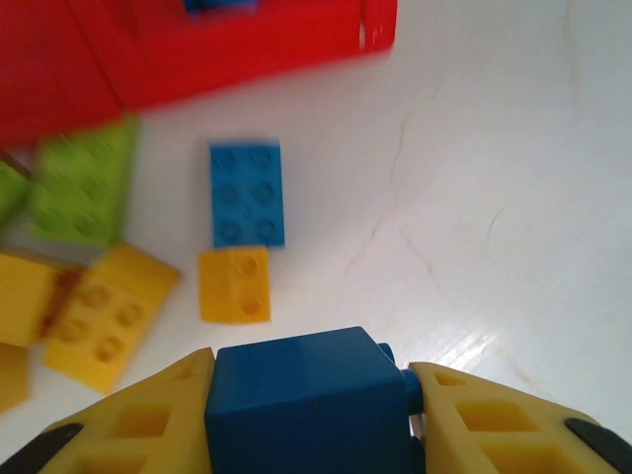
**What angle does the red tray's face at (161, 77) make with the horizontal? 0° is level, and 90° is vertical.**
54 degrees

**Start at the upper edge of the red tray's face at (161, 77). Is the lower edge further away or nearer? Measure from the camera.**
Further away

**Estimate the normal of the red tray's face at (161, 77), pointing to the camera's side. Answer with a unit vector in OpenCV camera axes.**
(0.34, 0.73, -0.60)

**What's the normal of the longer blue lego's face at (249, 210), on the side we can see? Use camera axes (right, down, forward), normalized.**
(0.14, -0.10, -0.98)

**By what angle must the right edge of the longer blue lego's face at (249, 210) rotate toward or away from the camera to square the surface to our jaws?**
Turn it 9 degrees toward the camera

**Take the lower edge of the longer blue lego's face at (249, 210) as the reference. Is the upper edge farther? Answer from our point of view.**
Yes

